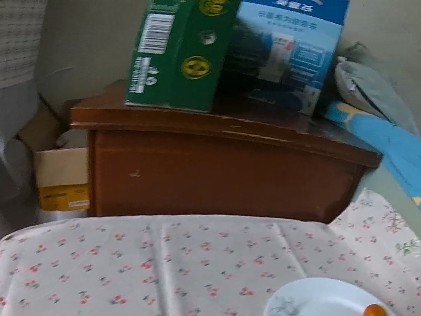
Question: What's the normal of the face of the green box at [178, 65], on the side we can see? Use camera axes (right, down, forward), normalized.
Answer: x=0.07, y=0.35, z=-0.94

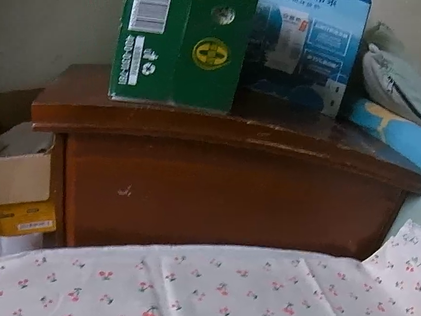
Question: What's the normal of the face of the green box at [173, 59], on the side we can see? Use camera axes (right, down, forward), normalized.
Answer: x=0.16, y=0.35, z=-0.92

